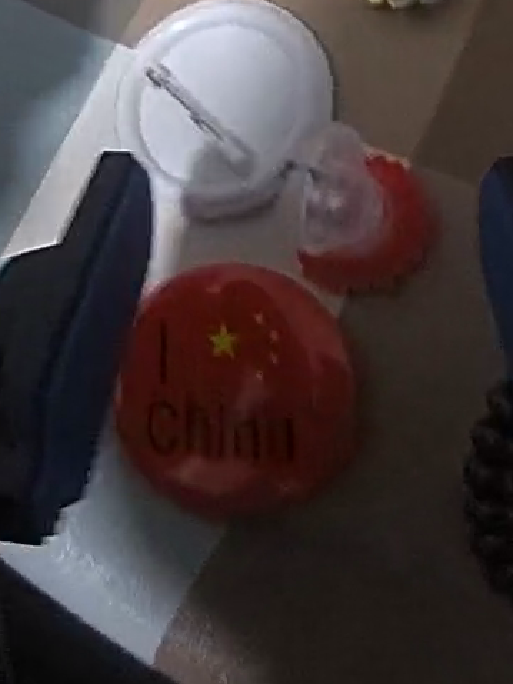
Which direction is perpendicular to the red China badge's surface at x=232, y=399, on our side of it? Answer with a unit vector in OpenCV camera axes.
x=-0.38, y=-0.06, z=-0.92
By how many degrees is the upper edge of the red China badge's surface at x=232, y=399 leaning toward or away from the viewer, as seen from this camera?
0 degrees
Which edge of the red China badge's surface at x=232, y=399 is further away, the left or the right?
the left edge
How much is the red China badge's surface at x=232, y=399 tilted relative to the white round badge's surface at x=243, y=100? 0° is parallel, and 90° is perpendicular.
2 degrees
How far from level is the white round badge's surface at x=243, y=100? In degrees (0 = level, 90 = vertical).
2 degrees
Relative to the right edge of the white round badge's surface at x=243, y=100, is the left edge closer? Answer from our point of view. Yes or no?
no
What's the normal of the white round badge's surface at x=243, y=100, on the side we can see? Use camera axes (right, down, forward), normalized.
x=-0.35, y=-0.07, z=-0.93
